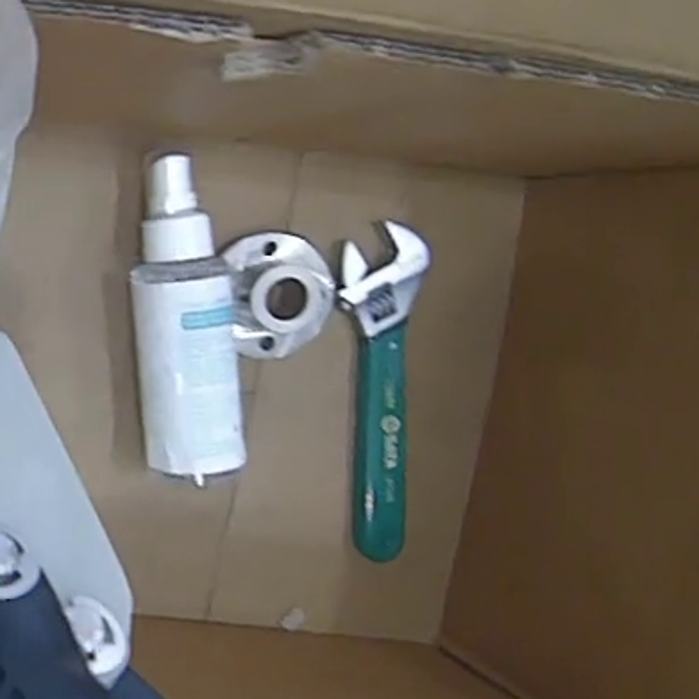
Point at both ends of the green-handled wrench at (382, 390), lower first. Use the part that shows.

(377, 561) and (383, 220)

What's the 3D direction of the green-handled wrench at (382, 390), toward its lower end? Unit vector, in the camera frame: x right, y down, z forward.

x=0.00, y=0.98, z=0.22

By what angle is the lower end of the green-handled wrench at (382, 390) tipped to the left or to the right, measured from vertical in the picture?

1° left

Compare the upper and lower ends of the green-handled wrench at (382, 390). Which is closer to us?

upper

